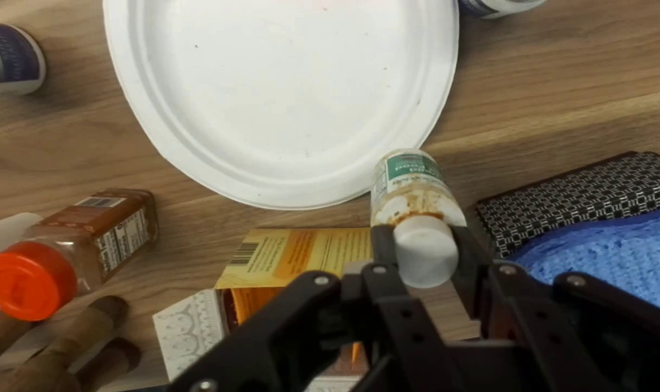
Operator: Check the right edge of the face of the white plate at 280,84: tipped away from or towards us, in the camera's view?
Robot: towards us
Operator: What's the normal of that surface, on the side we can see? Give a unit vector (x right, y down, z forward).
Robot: [-0.12, 0.35, -0.93]
